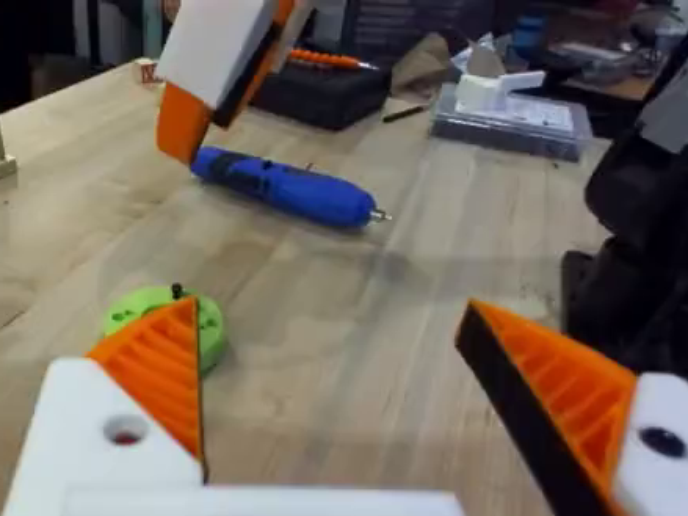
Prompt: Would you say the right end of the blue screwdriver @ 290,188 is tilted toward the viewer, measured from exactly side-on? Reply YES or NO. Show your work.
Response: Ends: right 389,222; left 194,155
Axis, left to right (right, down, forward): [0.90, 0.36, -0.26]
Result: YES

